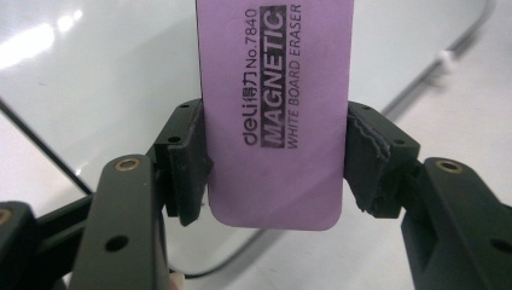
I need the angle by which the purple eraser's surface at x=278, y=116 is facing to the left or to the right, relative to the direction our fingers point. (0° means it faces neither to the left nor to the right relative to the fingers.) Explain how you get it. Normal (right, down, forward): x=-0.10, y=0.23, z=-0.97
Fingers: x=0.00, y=-0.30, z=0.95
Result: to the left by 6°
